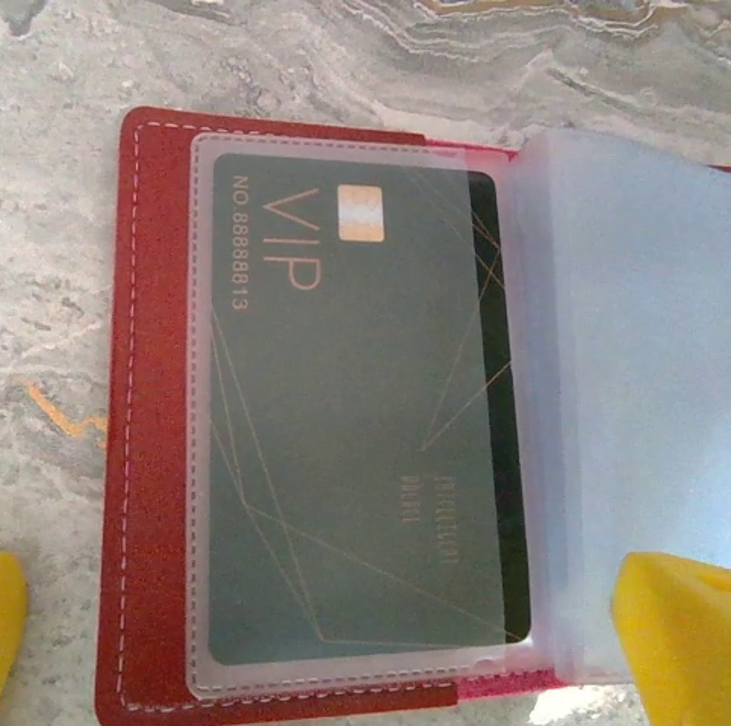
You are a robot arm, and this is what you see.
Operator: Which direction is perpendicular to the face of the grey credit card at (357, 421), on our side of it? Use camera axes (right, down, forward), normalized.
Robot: [0.26, -0.19, -0.95]
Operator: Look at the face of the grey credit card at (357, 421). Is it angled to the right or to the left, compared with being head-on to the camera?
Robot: Right
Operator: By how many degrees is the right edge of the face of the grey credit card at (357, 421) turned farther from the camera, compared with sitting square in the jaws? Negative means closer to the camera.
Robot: 10
